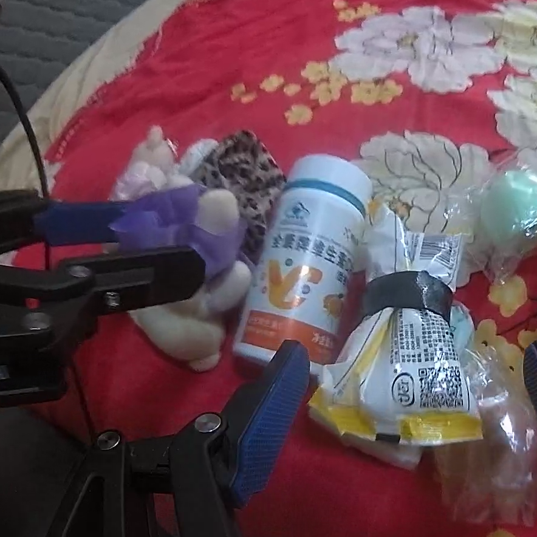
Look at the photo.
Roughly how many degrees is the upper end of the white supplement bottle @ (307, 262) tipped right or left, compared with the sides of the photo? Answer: right by 14 deg
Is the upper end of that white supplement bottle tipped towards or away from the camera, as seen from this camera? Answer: away
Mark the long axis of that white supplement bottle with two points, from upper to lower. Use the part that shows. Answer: (337, 157) and (284, 368)
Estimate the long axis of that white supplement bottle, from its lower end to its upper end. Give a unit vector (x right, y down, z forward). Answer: [0.27, -0.92, 0.28]
